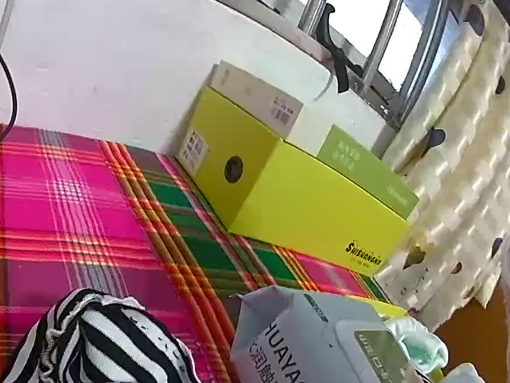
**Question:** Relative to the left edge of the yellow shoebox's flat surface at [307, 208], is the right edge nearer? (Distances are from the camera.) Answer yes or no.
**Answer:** No

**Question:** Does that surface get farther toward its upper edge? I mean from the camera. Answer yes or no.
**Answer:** No

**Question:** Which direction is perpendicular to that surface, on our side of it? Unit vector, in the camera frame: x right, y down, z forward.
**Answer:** [0.43, 0.55, -0.72]

